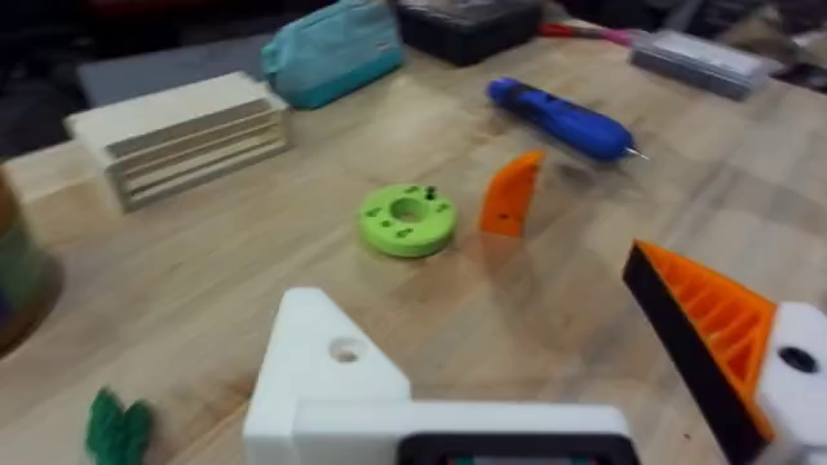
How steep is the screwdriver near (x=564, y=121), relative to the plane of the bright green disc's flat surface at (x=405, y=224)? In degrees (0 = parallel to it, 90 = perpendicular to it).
0 deg

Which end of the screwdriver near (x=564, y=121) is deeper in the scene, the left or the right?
left

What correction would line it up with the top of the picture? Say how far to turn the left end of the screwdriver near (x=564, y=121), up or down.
turn it 26 deg down

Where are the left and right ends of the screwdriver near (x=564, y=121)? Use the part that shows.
(x=489, y=84) and (x=645, y=160)

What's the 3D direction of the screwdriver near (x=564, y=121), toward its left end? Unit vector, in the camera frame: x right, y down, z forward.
(-0.63, -0.53, 0.56)

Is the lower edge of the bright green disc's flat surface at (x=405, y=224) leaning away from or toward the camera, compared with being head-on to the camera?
toward

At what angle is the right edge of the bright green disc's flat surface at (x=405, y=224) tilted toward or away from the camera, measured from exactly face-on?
3 deg away

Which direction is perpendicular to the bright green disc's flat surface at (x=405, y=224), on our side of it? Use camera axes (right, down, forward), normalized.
(0.05, -0.75, -0.66)

